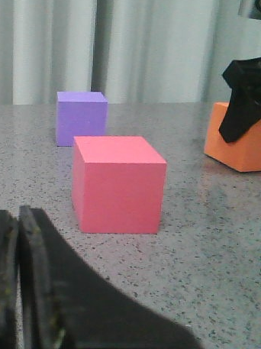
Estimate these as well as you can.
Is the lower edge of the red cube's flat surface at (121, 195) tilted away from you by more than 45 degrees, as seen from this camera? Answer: no
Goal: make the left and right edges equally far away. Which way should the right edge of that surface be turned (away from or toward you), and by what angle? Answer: turn it 14 degrees toward me
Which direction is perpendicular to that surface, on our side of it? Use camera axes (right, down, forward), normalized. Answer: [0.24, 0.42, -0.88]
